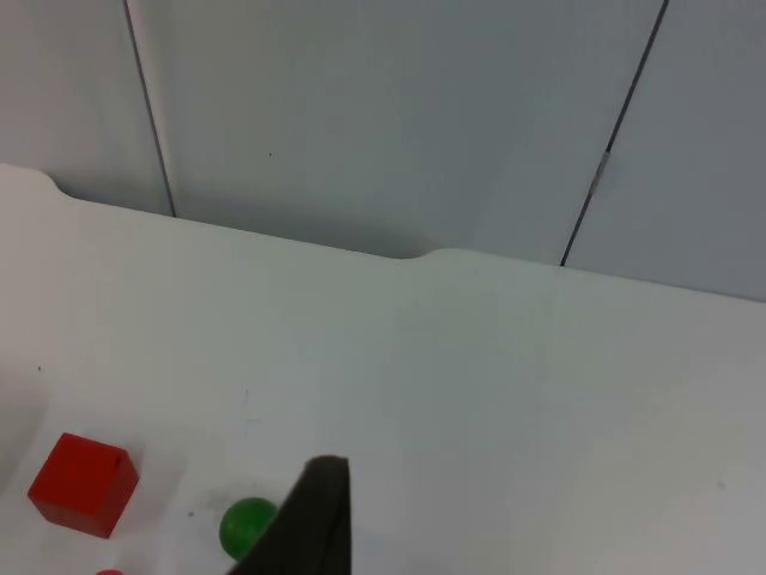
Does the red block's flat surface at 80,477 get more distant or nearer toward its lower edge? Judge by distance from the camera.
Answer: nearer
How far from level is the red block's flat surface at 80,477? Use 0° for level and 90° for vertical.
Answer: 2 degrees
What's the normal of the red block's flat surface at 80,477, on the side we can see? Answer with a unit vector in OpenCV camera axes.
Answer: [0.08, -0.63, -0.77]
